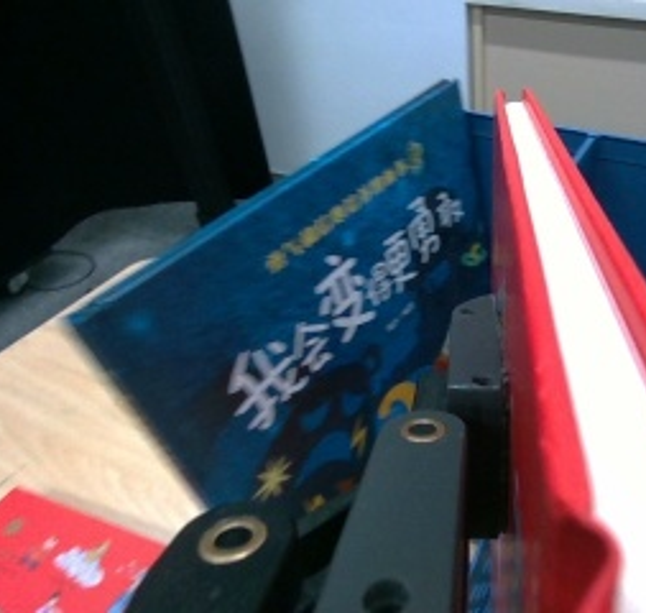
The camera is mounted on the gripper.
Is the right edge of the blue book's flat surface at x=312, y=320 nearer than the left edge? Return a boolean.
False
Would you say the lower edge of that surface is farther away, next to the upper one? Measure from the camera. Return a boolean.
True
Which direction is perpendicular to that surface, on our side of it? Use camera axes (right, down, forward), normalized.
(0.72, 0.18, -0.67)
